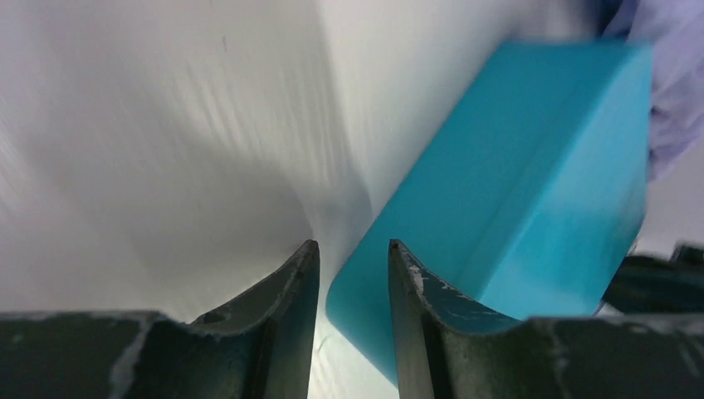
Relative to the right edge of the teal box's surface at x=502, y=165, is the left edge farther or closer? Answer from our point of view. Farther
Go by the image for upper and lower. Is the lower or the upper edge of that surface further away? Upper
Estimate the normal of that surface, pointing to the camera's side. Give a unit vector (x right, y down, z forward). x=-0.52, y=-0.46, z=-0.72
